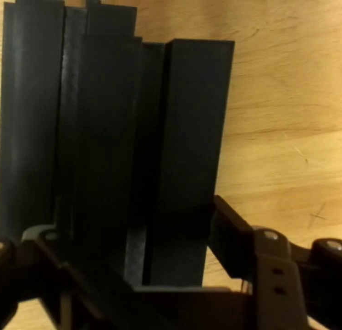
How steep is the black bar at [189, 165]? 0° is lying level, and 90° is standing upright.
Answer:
1 degree
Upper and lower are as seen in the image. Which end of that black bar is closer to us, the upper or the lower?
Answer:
the upper end
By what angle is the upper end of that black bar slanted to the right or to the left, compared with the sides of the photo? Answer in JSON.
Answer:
{"direction": "right", "degrees": 5}
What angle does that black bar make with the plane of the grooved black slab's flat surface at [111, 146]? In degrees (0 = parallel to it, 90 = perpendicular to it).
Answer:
0 degrees
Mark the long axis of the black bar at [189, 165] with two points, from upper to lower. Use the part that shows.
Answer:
[200, 38] and [178, 289]
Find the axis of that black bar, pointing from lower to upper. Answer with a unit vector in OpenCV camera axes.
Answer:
(0.07, -0.98, -0.18)
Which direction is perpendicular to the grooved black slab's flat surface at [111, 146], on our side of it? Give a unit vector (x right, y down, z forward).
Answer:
(0.38, 0.19, -0.91)
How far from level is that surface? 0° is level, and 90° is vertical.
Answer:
6 degrees
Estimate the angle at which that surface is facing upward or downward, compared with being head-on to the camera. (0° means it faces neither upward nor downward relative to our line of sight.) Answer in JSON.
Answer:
{"direction": "down", "degrees": 8}
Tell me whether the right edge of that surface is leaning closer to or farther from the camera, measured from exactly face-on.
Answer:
farther
